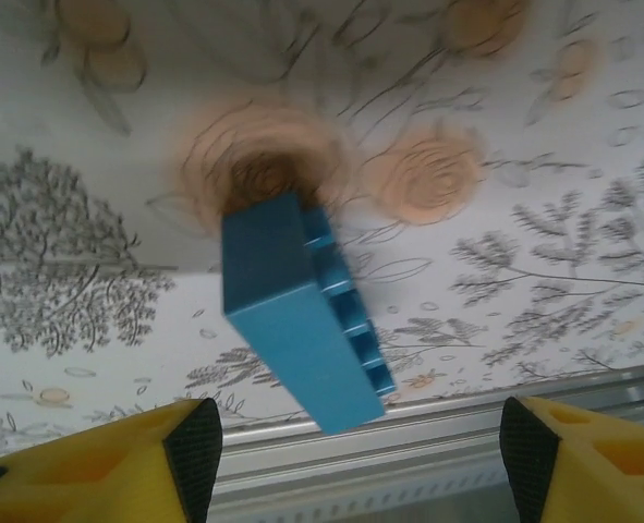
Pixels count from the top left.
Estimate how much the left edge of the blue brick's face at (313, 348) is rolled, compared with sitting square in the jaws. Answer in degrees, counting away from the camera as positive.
-13
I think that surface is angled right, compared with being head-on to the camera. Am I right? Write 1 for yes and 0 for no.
1
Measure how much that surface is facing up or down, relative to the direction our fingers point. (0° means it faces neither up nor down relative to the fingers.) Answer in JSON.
{"direction": "down", "degrees": 17}
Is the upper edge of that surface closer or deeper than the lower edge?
closer
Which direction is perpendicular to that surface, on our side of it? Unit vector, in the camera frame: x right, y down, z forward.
(0.18, 0.66, -0.73)
